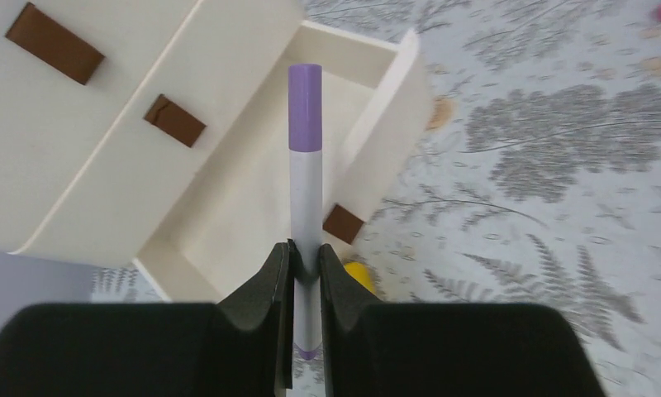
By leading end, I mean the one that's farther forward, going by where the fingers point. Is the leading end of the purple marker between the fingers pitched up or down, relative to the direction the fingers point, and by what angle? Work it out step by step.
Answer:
Ends: upper (304, 64); lower (309, 359)
Axis, lower to upper (right, down, forward): (-0.01, -0.99, -0.17)
Fingers: (-0.03, -0.76, 0.65)
Result: up by 50°
